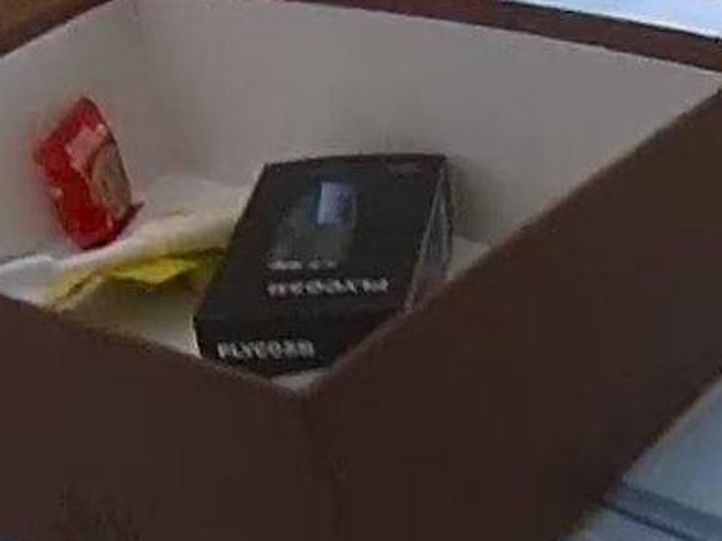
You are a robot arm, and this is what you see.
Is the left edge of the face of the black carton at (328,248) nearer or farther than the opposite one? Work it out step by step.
Normal (right, down, forward): (-0.12, -0.85, -0.51)
Result: farther
